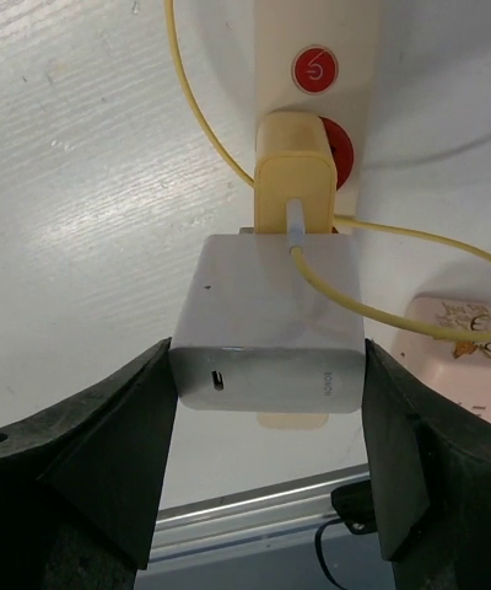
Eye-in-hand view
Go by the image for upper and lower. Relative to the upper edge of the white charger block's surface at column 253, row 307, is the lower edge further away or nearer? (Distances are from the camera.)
nearer
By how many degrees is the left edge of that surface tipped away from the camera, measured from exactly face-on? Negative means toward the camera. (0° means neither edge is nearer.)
7
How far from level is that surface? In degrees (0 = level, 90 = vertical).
88 degrees
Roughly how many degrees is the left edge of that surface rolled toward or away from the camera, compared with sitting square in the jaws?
away by 1 degree
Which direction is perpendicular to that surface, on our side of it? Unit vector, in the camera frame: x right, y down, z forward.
(-0.09, -0.78, -0.63)
